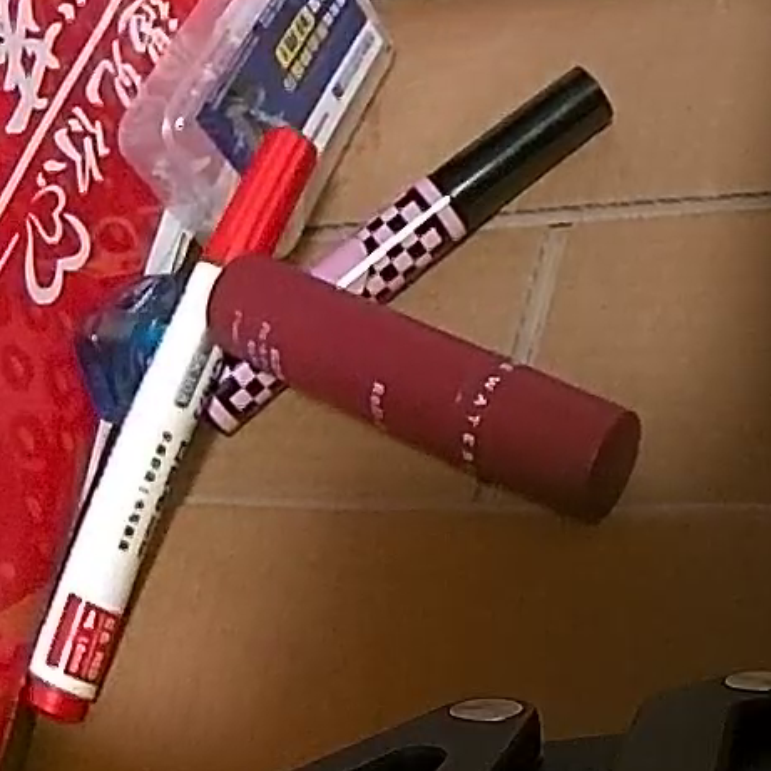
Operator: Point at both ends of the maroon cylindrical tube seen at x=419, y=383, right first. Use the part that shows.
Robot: x=629, y=475 and x=214, y=284
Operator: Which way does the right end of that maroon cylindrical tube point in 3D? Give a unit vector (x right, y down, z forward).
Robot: [0.77, 0.35, -0.53]
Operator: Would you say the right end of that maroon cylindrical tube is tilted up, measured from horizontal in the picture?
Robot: no
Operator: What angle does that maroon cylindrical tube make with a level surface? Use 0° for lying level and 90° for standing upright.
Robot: 8°
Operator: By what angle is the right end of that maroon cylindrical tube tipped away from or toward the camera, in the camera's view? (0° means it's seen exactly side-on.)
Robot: 32° toward
